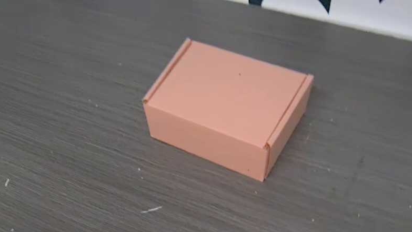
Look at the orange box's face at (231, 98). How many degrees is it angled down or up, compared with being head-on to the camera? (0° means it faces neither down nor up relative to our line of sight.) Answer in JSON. {"direction": "up", "degrees": 51}
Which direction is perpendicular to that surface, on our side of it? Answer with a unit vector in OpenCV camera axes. x=-0.09, y=-0.75, z=-0.65
